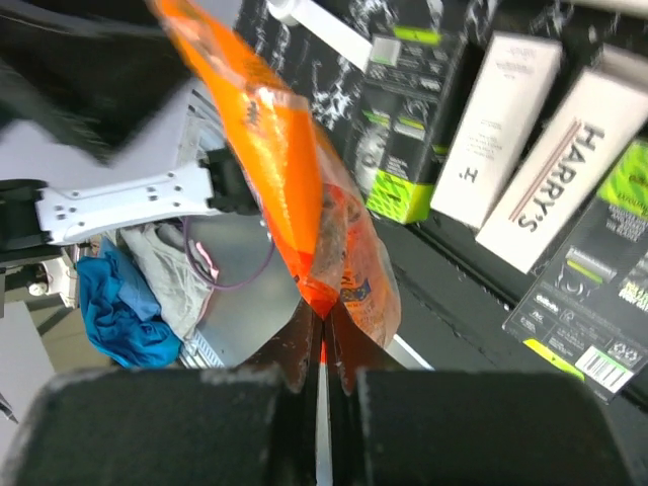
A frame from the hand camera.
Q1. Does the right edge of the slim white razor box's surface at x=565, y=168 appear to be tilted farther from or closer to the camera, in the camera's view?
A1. closer to the camera

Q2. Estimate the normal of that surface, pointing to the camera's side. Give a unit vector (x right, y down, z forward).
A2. x=-0.67, y=0.12, z=-0.74

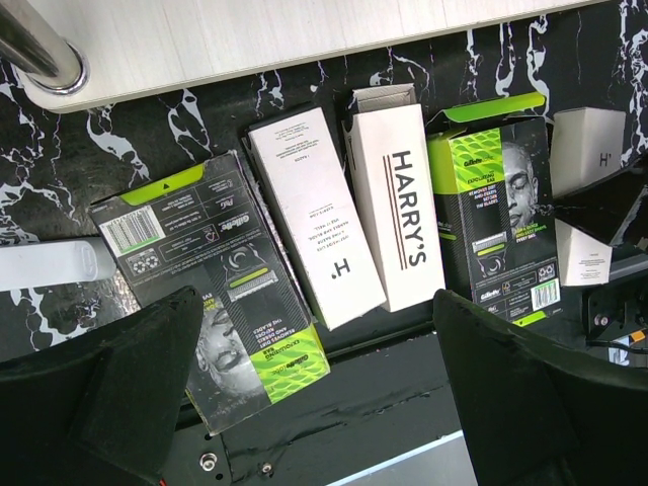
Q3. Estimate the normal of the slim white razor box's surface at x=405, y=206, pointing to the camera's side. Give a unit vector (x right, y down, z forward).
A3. x=0.29, y=0.14, z=-0.95

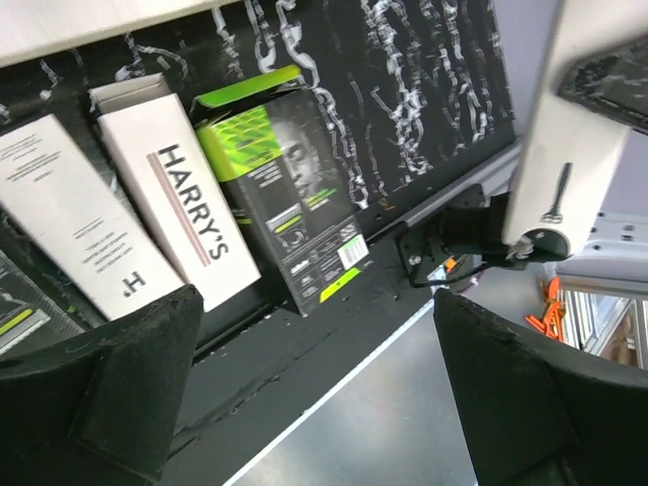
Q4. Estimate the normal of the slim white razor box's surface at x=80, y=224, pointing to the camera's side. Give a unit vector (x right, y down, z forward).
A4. x=0.61, y=0.02, z=-0.79

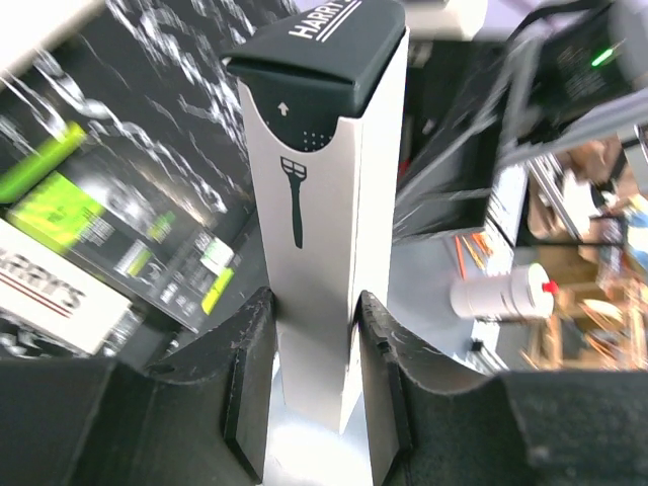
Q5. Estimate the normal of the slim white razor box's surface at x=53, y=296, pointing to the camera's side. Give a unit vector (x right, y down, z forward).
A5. x=0.62, y=-0.18, z=-0.76

